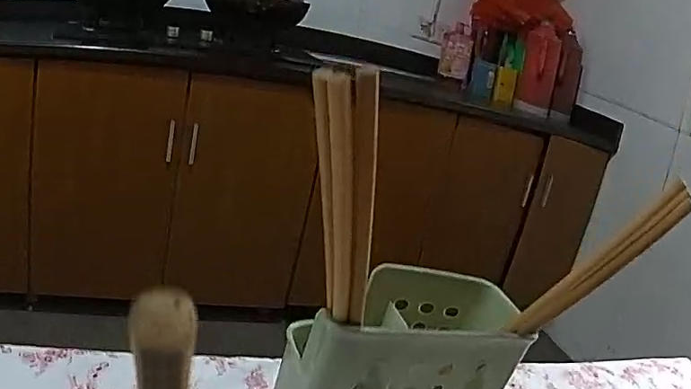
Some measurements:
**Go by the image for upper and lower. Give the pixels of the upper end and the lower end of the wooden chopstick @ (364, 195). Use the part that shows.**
(364, 67) and (356, 324)

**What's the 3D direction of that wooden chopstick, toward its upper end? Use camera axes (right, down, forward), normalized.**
(0.01, -0.76, -0.65)

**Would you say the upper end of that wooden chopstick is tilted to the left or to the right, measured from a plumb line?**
left

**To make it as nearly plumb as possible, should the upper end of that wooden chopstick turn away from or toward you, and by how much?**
turn it away from me by 26 deg

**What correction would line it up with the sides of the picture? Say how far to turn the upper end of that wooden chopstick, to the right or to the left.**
turn it left by 2 deg

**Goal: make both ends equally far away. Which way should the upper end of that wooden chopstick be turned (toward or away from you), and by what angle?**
turn it away from me by 44 deg

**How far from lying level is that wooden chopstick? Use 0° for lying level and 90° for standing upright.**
62 deg

